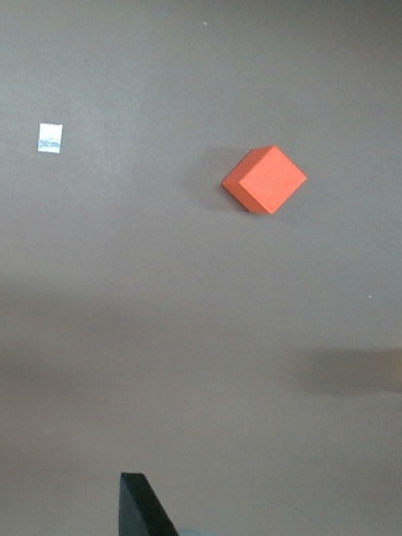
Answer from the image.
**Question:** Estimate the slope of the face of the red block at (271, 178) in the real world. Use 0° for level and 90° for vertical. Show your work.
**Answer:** Normal (right, down, forward): [0.31, 0.17, -0.94]
Up: [0.33, 0.16, -0.93]
Result: 1°

